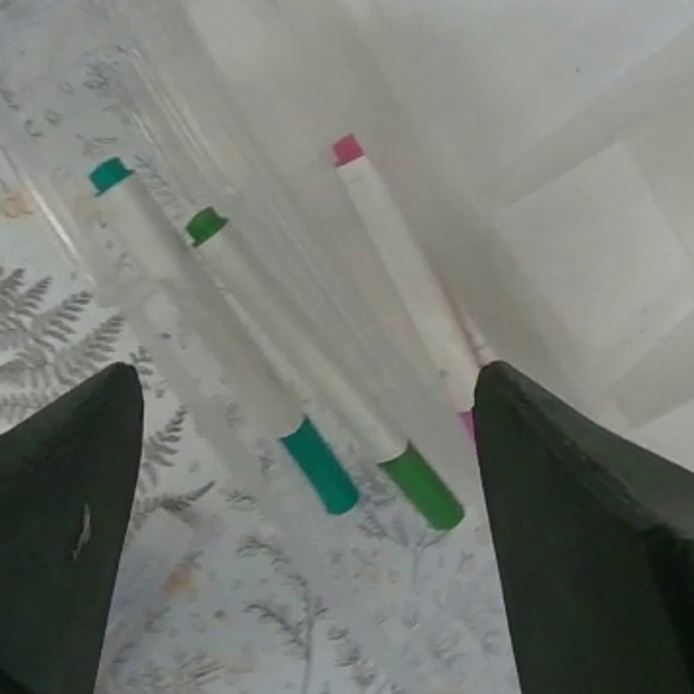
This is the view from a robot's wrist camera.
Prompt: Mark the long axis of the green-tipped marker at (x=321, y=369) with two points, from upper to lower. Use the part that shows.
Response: (x=191, y=218) and (x=455, y=525)

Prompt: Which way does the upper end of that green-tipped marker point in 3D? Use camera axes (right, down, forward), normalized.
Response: (-0.61, -0.72, -0.32)

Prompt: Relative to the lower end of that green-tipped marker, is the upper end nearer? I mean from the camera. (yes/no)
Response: yes

